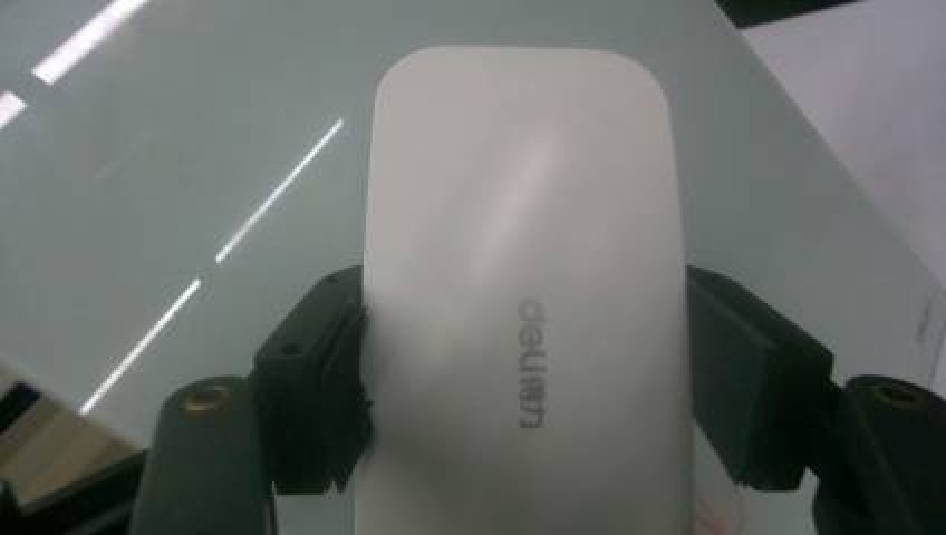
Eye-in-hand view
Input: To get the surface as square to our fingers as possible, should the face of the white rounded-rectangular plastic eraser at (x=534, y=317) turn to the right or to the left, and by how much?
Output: 0°.
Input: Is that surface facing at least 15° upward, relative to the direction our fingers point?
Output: Yes.
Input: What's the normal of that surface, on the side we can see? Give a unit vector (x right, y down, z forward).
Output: [0.00, -0.16, -0.99]
